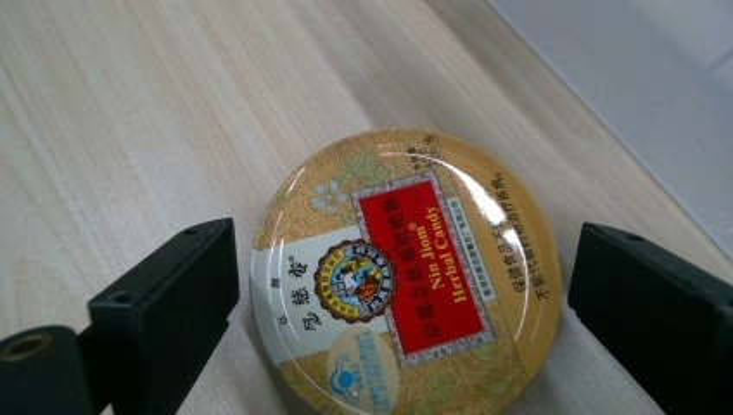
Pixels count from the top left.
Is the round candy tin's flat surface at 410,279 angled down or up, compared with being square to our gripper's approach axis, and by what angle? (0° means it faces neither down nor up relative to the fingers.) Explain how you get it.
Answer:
Normal (right, down, forward): (-0.01, -0.29, -0.96)
Fingers: (-0.01, -0.31, 0.95)
Result: 35 deg up.
